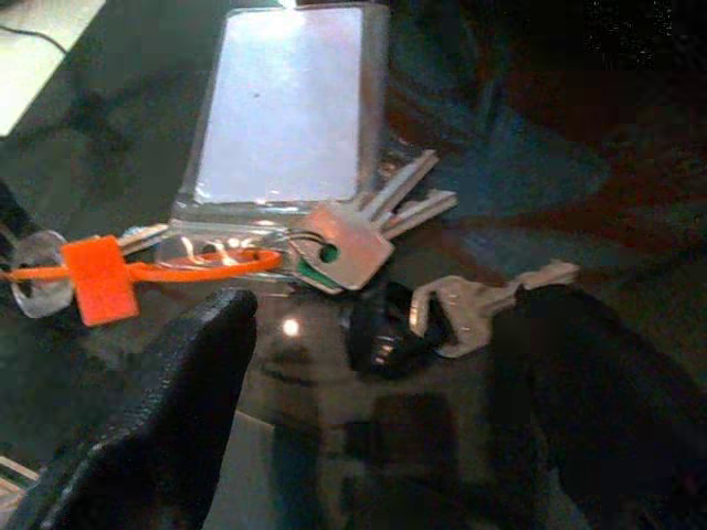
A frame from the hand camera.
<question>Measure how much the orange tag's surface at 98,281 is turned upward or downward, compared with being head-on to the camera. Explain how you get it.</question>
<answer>Normal (right, down, forward): x=0.25, y=0.01, z=-0.97
Result: downward by 3 deg</answer>
